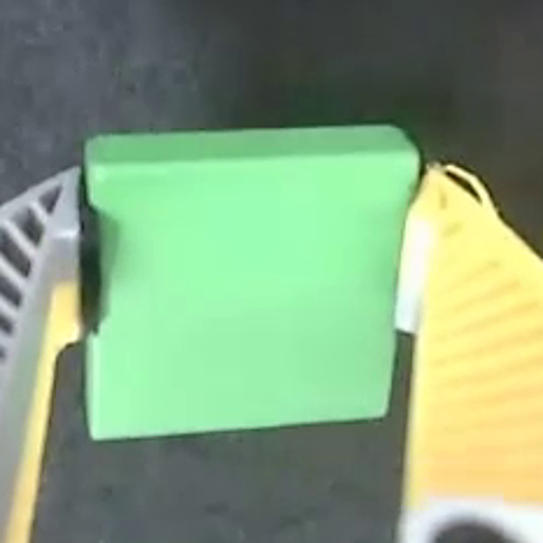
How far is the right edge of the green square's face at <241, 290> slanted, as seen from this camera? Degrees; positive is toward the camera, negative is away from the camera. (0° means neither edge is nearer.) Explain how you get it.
Normal (right, down, forward): [0.17, 0.58, -0.80]
Result: -11

